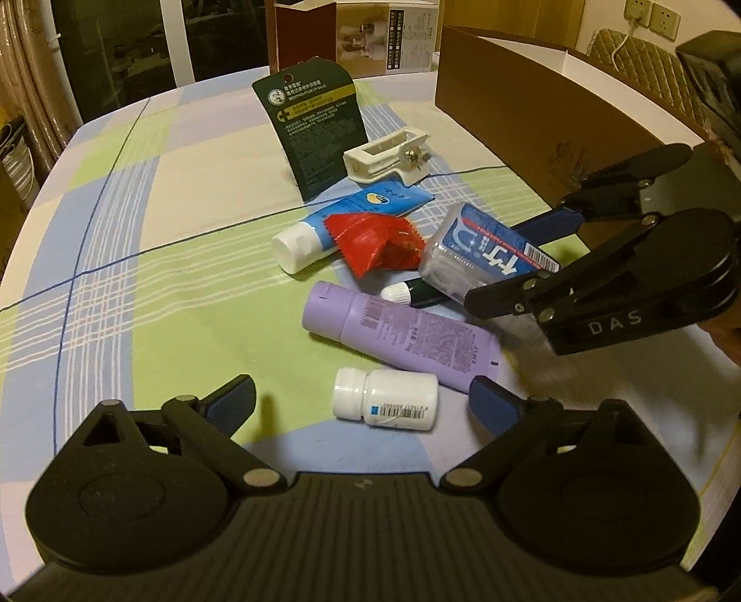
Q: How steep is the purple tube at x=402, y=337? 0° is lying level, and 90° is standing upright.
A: 11°
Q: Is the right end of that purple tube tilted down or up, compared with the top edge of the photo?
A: down
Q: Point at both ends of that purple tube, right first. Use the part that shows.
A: x=498, y=370 and x=306, y=302
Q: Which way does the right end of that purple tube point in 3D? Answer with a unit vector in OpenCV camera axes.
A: x=0.94, y=0.35, z=0.04
